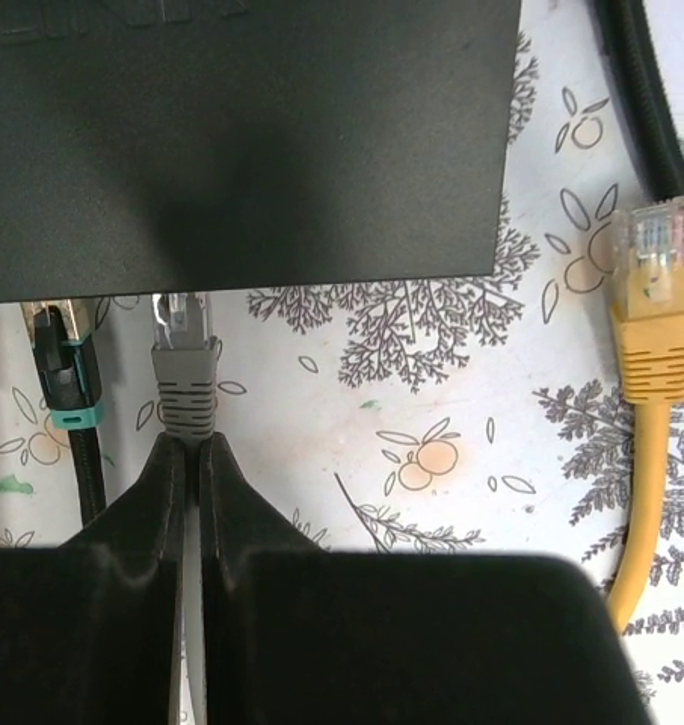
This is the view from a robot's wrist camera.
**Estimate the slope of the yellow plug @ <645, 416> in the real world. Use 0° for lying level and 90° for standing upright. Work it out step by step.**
Ends: lower <645, 638>; upper <645, 202>
Axis, upper to lower (right, down, forward): x=0.22, y=0.84, z=0.50
Up: x=0.09, y=0.41, z=-0.91
Result: 5°

